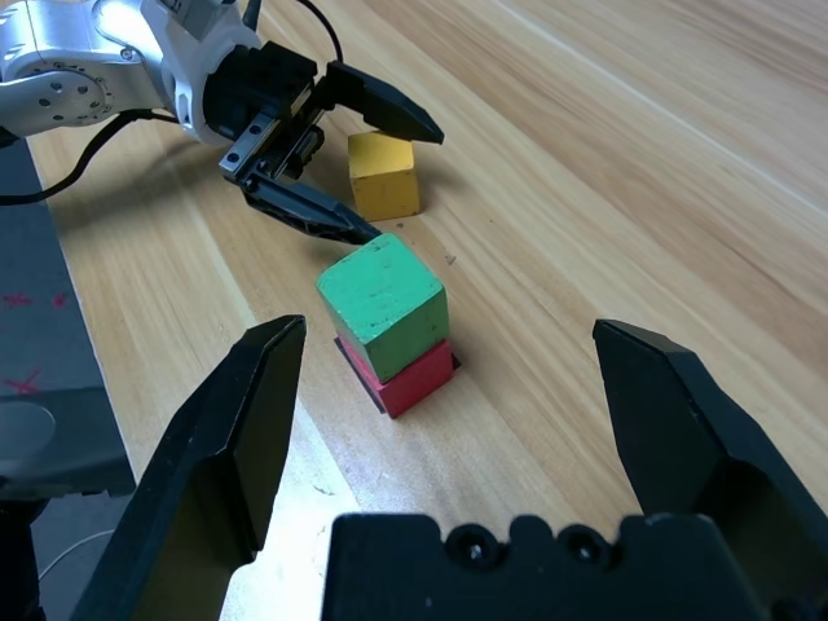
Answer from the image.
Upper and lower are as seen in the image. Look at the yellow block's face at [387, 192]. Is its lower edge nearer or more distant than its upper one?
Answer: more distant
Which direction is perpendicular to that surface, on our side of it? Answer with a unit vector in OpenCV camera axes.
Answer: x=0.11, y=0.82, z=-0.56
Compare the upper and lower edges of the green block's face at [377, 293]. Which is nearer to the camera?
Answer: the lower edge
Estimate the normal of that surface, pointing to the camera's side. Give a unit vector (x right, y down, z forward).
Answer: x=-0.10, y=-0.52, z=-0.85
